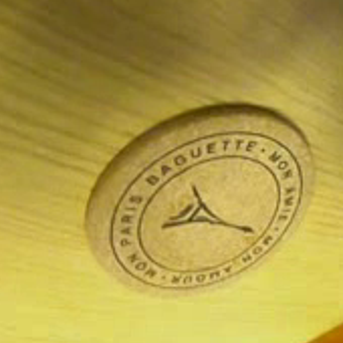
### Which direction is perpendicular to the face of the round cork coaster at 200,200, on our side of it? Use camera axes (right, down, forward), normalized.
[0.45, 0.54, -0.71]

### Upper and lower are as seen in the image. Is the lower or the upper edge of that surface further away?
lower

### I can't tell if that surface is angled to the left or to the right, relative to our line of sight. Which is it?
right

